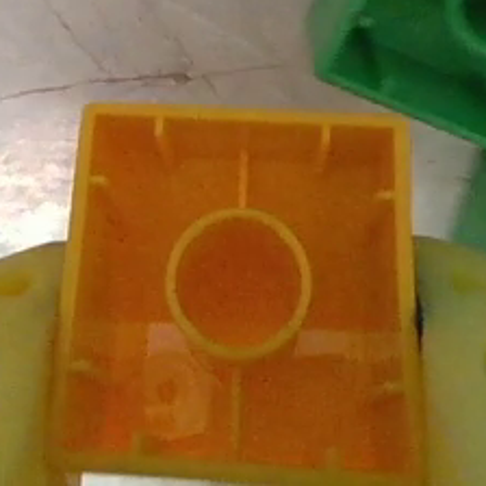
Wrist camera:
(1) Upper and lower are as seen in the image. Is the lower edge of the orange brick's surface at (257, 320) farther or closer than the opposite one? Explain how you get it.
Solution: Normal (right, down, forward): [-0.04, -0.26, -0.97]
Result: closer
